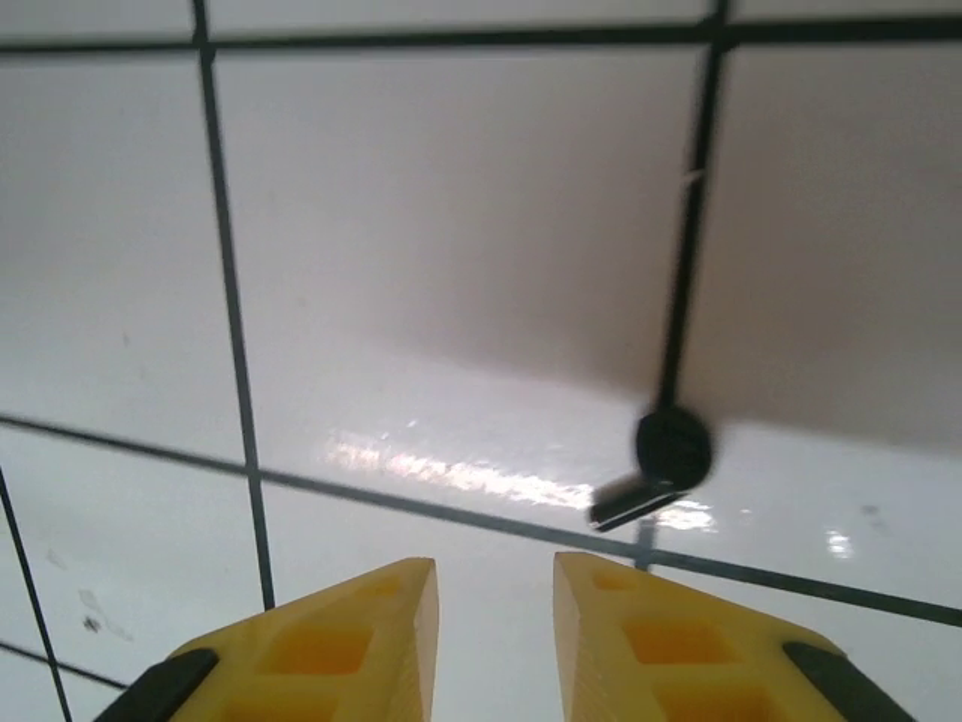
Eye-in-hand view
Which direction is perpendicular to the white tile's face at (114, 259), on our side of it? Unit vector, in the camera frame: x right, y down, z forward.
(-0.30, 0.31, -0.90)

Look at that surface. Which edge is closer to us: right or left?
right

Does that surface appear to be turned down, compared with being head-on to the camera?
yes

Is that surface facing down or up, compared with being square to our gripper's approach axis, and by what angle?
up by 7 degrees

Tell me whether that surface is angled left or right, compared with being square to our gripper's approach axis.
left

